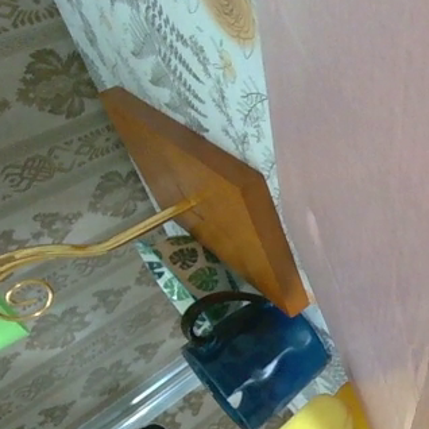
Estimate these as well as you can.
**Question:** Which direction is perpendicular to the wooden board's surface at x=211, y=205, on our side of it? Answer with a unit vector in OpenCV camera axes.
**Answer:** [-0.82, 0.52, -0.25]

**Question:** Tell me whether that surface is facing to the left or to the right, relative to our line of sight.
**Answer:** Left.

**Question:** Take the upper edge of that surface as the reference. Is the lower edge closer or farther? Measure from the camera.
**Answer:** Farther.

